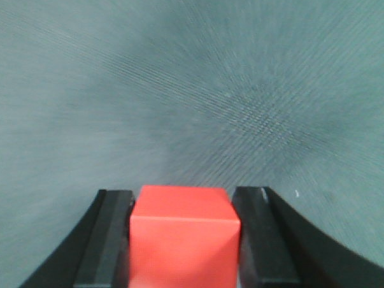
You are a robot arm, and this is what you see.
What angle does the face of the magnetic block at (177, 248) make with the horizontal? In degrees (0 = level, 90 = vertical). 10°
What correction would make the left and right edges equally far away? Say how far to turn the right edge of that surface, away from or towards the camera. 0°
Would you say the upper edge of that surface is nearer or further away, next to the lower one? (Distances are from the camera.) nearer
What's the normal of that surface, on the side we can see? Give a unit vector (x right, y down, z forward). [0.04, 0.21, -0.98]
